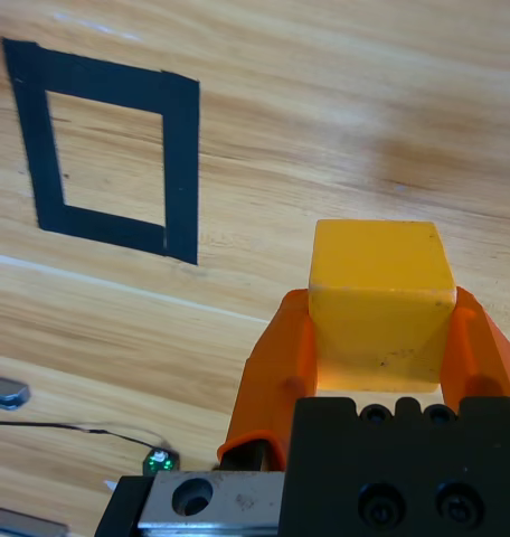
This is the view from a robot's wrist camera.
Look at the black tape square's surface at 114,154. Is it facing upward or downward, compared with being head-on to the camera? Down.
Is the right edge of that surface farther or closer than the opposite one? Closer.
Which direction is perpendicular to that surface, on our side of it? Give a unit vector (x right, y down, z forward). x=-0.34, y=0.46, z=-0.82
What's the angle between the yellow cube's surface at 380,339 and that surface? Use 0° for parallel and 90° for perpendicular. 9 degrees.
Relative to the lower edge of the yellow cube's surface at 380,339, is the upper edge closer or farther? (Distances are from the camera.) Closer.
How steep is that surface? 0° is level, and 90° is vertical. 9 degrees.
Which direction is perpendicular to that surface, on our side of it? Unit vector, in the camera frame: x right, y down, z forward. x=-0.22, y=0.54, z=-0.82
